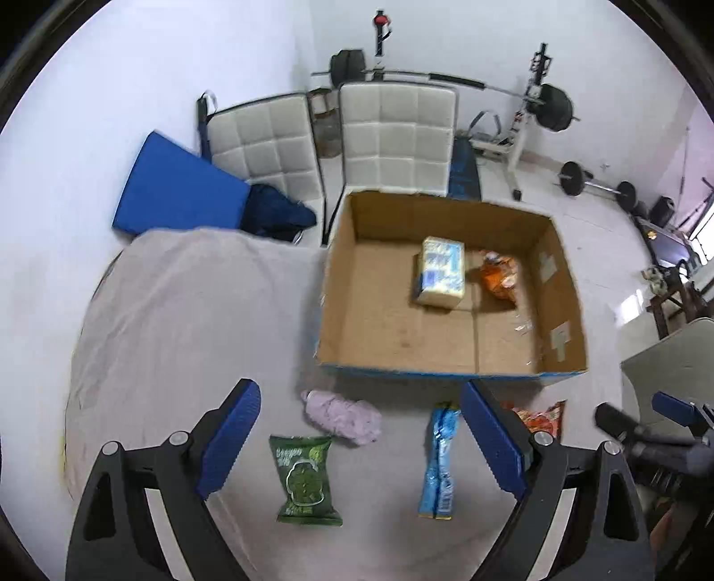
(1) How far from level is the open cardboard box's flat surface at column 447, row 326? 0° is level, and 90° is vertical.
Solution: 2°.
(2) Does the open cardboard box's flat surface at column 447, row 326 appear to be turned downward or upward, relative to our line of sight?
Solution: Up.
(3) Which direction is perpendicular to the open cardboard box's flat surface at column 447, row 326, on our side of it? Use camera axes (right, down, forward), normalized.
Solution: (-0.06, -0.47, -0.88)
